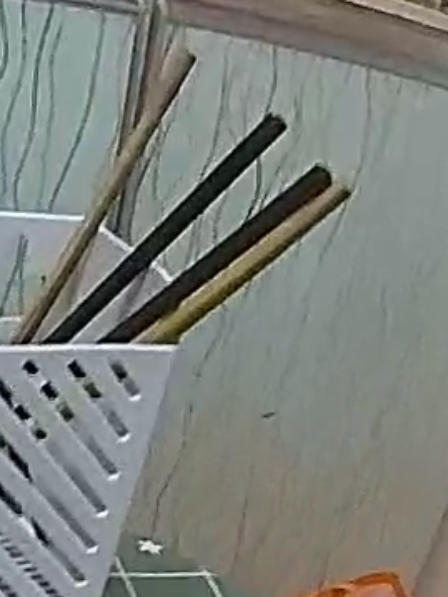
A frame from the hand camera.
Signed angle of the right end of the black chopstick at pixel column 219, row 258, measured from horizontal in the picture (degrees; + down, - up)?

-38

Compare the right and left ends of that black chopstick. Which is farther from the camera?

left

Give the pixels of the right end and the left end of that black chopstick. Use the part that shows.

column 329, row 171 and column 108, row 345

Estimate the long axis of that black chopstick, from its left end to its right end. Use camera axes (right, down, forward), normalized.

(0.77, -0.58, -0.27)

